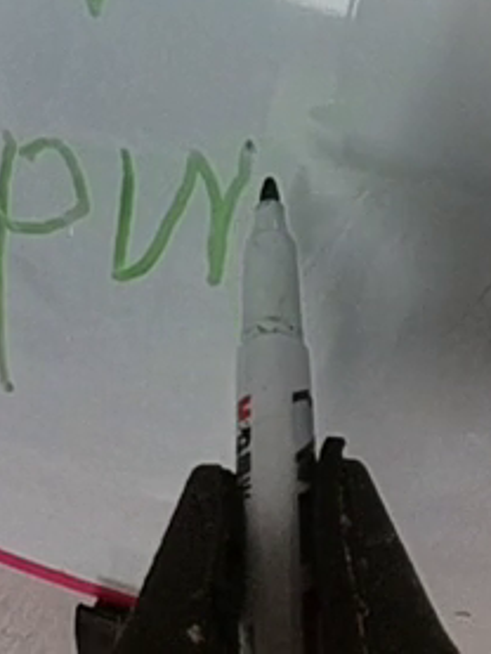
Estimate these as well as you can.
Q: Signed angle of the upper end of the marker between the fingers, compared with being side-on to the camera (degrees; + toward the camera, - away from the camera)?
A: -41
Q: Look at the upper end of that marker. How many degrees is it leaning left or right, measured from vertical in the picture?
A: 1 degree left
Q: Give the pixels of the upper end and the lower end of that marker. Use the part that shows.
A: (268, 180) and (278, 653)
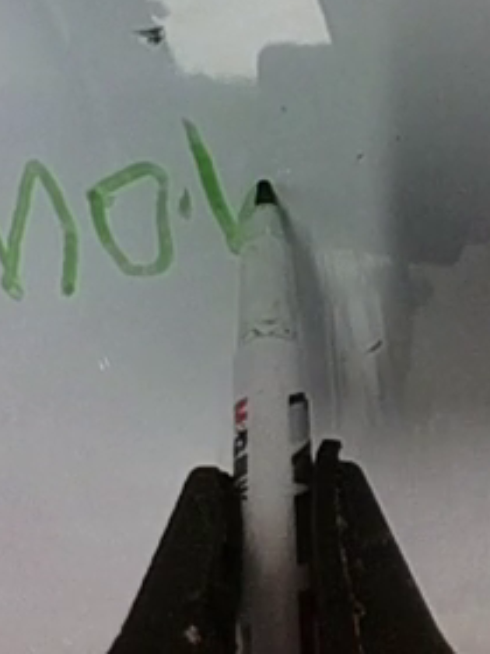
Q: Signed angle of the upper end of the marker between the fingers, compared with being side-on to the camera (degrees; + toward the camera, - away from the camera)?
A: -51
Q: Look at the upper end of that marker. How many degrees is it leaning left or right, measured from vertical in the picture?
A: 1 degree left
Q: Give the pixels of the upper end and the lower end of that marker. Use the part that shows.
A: (266, 180) and (277, 653)
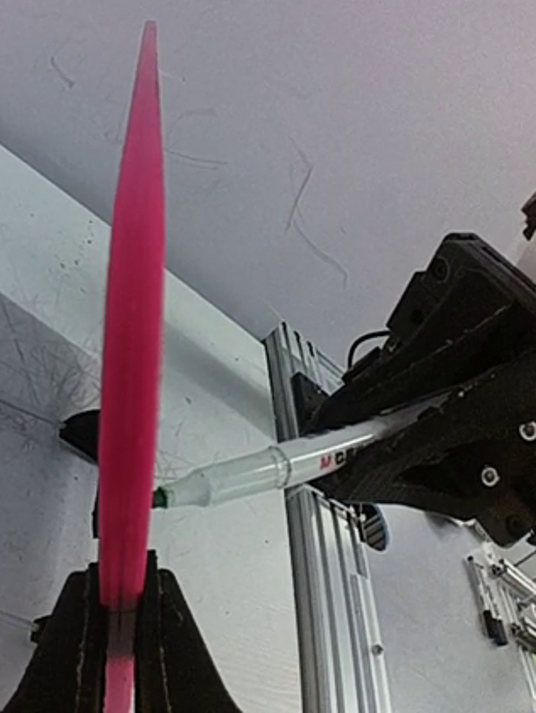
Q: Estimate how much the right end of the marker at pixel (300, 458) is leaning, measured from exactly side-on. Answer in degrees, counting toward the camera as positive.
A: -41
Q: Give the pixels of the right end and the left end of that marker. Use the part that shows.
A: (444, 403) and (154, 504)
